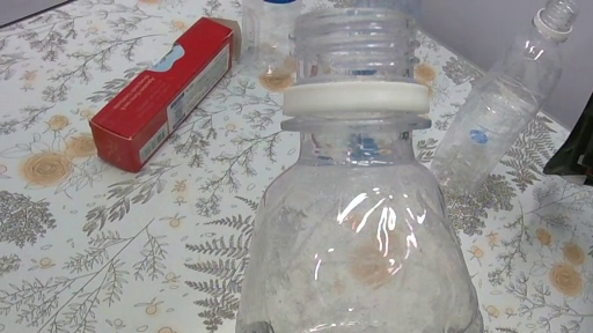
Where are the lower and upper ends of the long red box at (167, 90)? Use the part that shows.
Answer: (101, 157) and (234, 23)
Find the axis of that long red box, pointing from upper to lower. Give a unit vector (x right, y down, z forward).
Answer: x=-0.44, y=0.65, z=-0.62
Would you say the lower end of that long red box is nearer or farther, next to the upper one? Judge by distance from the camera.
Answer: Nearer
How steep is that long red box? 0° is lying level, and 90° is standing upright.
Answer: 1°
